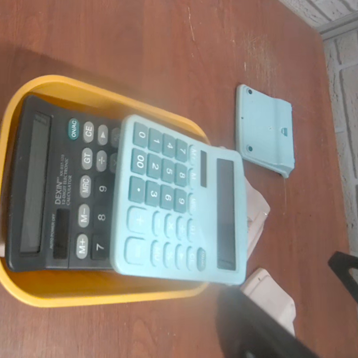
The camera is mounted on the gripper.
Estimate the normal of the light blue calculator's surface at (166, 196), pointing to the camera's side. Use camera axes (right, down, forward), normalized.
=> x=0.75, y=-0.05, z=-0.66
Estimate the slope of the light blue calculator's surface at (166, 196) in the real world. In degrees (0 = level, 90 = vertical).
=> 2 deg
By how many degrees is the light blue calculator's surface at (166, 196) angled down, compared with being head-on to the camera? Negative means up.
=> 0
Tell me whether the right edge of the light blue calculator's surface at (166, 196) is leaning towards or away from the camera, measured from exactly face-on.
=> away
